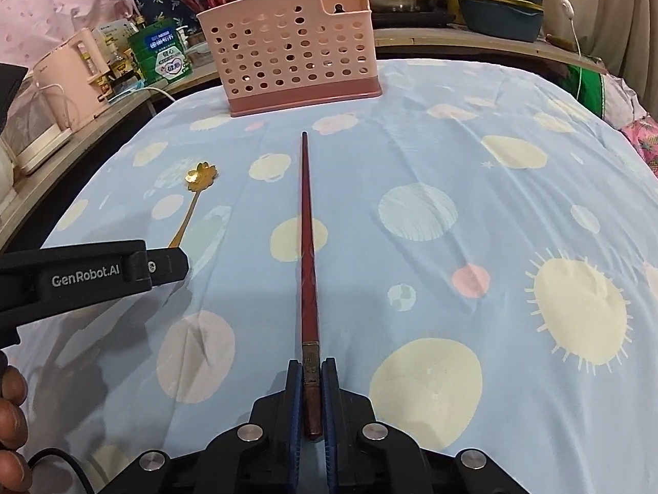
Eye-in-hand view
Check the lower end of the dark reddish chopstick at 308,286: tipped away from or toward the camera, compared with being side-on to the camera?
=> toward
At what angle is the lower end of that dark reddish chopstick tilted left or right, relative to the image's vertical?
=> right by 2 degrees
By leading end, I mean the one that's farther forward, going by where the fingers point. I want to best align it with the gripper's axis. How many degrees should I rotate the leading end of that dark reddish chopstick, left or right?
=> turn it right by 2 degrees
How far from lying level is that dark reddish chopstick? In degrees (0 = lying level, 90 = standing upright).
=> 2 degrees
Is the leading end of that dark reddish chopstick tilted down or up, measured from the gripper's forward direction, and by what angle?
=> up by 36 degrees
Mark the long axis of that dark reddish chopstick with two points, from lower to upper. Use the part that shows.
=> 314,440 and 304,131
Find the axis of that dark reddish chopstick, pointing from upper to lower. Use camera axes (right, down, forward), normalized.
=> x=0.07, y=0.68, z=-0.73
